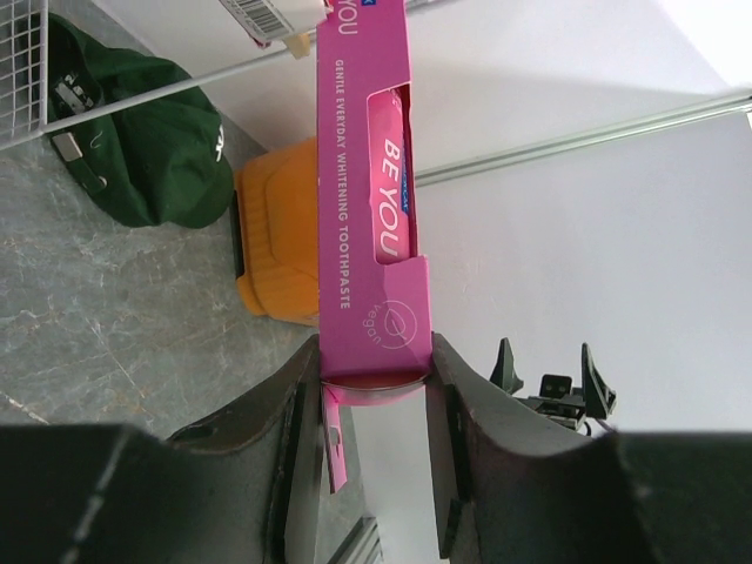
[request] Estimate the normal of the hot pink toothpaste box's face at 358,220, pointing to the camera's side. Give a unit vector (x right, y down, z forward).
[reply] (-0.09, -0.27, -0.96)
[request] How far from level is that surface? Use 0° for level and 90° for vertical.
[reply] 80°.
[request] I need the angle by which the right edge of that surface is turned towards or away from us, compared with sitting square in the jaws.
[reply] 4° towards us.
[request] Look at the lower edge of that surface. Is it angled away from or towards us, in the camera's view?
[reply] Towards us.
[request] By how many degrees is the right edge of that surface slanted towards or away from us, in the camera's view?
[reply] 8° towards us.
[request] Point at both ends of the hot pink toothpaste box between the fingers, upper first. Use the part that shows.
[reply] 363,0 and 374,429
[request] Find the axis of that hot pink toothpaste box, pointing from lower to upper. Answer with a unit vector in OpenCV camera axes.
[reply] (-0.03, -0.96, 0.28)
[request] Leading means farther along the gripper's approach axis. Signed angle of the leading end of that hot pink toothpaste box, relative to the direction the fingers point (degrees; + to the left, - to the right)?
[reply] 2
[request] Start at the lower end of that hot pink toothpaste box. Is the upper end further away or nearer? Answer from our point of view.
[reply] Further away.
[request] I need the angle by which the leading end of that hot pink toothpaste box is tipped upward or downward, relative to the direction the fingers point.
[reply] 23° upward.
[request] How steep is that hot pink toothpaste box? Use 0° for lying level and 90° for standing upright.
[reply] 6°.
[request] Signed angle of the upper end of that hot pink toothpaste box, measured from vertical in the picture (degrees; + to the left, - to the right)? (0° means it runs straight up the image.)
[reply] 1
